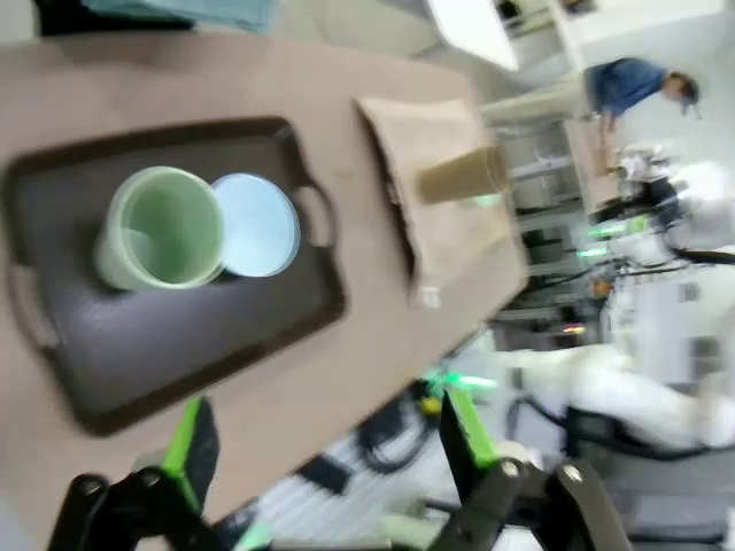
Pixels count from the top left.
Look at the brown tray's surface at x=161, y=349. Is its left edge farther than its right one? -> no
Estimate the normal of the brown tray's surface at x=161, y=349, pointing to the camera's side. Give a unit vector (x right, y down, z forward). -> [0.72, -0.10, -0.69]
